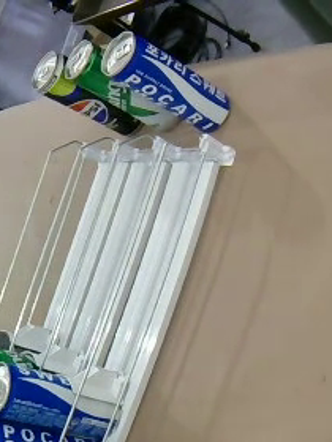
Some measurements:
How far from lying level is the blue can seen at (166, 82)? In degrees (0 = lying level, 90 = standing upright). 88 deg
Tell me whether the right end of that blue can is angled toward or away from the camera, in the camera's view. away
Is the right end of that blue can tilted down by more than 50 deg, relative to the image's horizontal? nope
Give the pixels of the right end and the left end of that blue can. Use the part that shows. (224, 120) and (107, 48)
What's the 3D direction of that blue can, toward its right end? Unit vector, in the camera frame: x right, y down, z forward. x=0.73, y=0.35, z=0.59
